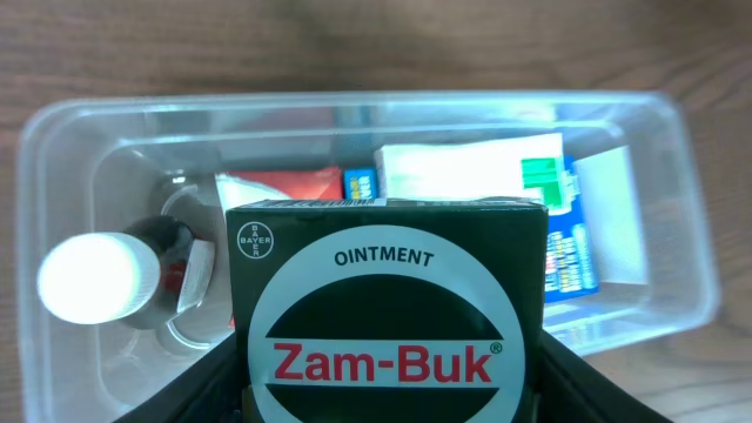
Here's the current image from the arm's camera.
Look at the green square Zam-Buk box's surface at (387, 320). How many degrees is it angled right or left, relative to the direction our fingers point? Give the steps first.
Normal (right, down, forward): x=-0.07, y=0.06, z=-1.00
Fingers: x=0.01, y=-0.44, z=0.90
Result: Left by 4 degrees.
